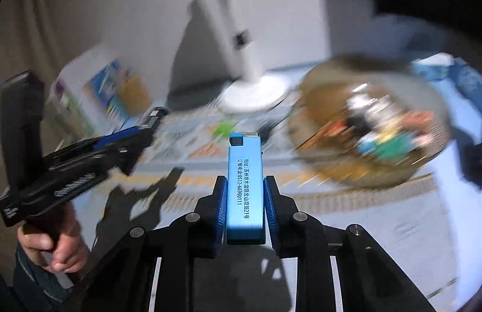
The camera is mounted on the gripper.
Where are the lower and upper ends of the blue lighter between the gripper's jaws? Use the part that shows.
<245, 244> and <246, 133>
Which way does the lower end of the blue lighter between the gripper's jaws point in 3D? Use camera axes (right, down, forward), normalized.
(-0.02, 0.82, -0.57)
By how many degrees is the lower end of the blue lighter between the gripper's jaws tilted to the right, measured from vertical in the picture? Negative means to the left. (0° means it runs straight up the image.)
0
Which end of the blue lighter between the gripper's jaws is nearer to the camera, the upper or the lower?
lower
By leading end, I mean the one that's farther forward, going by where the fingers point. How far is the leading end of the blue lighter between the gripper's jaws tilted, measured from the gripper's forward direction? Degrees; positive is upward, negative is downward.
34
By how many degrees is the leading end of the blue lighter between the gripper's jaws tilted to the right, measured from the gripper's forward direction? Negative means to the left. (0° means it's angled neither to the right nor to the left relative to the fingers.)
1
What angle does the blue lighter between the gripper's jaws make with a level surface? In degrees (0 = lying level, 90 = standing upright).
6°
